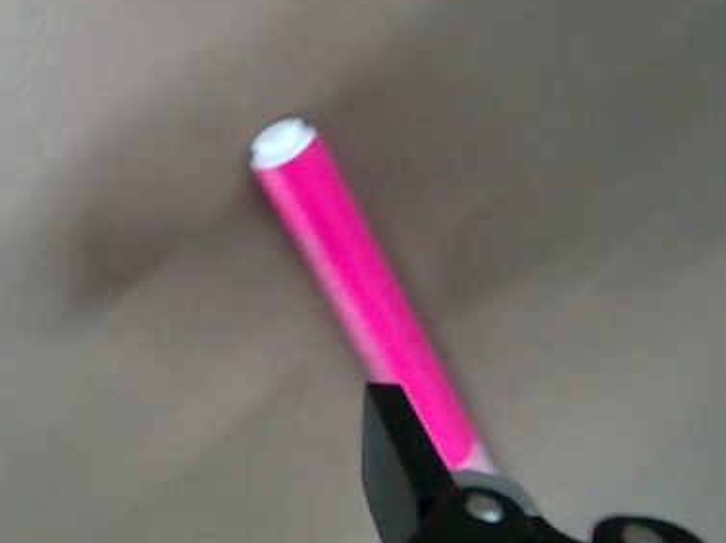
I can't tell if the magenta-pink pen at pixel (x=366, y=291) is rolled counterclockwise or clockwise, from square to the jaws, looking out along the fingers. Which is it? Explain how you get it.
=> Ends: lower (x=476, y=479); upper (x=269, y=126)
Axis, upper to lower (right, down, forward): (0.44, 0.78, 0.45)
Fingers: (-0.21, -0.29, 0.93)
Result: counterclockwise
